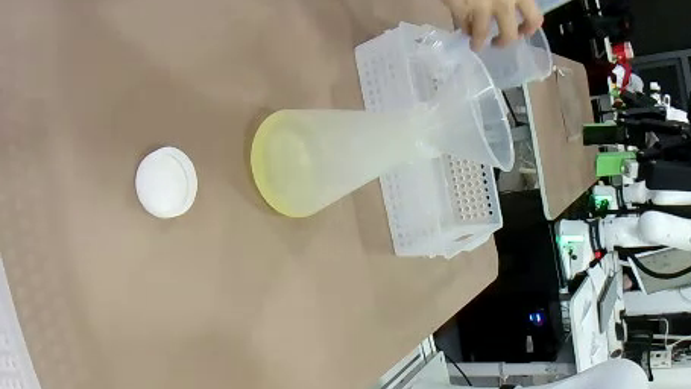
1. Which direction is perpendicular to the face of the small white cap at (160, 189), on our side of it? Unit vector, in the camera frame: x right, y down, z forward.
x=0.79, y=-0.11, z=-0.61
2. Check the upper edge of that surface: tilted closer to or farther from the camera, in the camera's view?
Farther
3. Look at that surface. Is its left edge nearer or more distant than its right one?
Nearer
